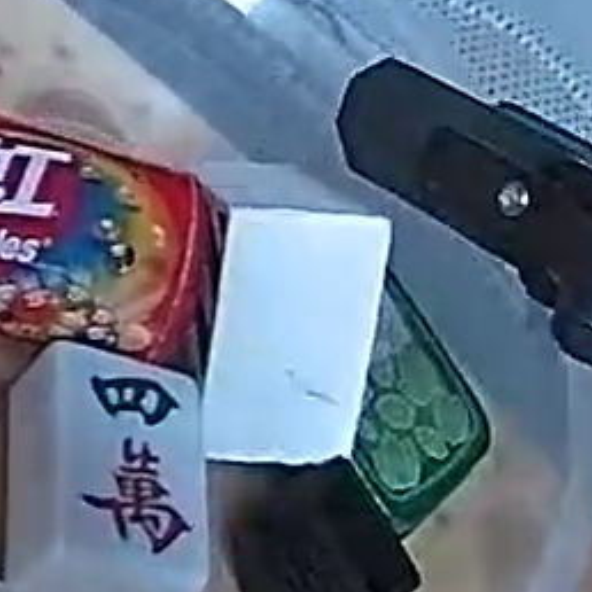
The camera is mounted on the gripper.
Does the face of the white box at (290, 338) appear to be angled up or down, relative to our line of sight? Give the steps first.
Normal (right, down, forward): x=0.32, y=0.27, z=-0.91
Result: Down
